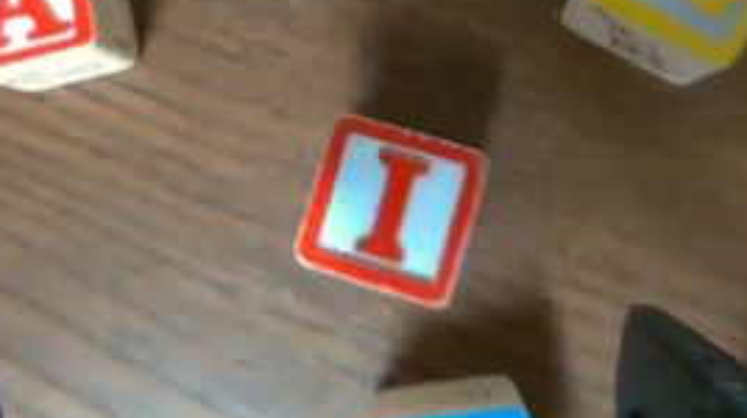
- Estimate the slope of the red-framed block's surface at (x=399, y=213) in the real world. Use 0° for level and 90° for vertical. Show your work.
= Normal (right, down, forward): (-0.05, 0.01, -1.00)
Up: (-0.05, 0.01, -1.00)
Result: 0 degrees
